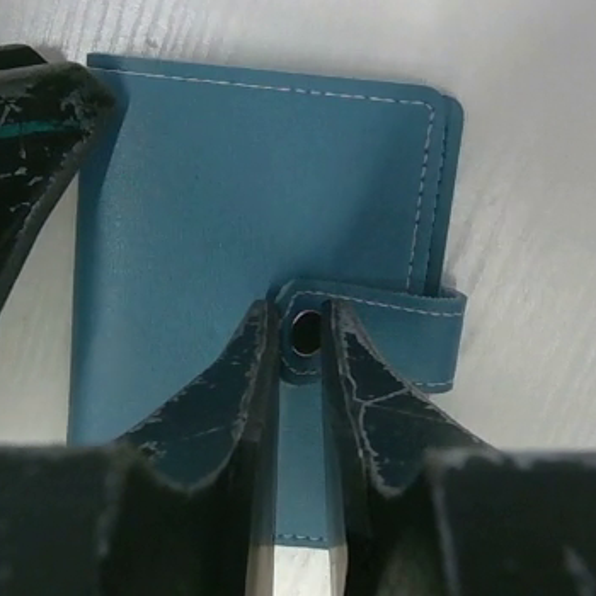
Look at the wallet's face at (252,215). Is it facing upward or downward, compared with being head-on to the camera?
down
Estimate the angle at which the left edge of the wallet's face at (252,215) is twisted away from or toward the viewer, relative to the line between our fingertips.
toward by 2°
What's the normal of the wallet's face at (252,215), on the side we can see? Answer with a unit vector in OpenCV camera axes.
[0.01, 0.31, -0.95]
